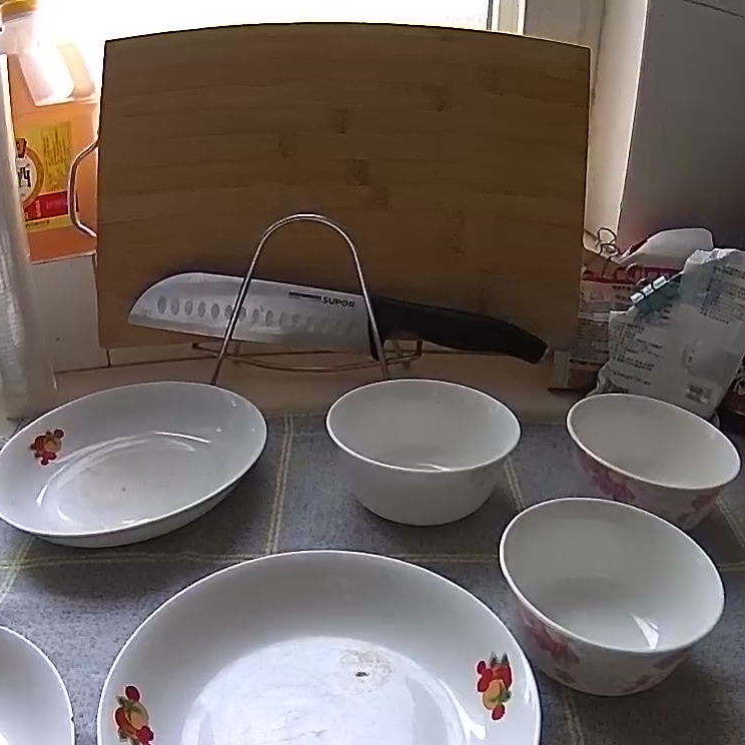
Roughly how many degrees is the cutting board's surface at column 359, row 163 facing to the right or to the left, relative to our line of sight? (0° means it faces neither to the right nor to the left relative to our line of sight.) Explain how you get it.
Normal (right, down, forward): x=0.04, y=0.10, z=-0.99
Result: 2° to the right
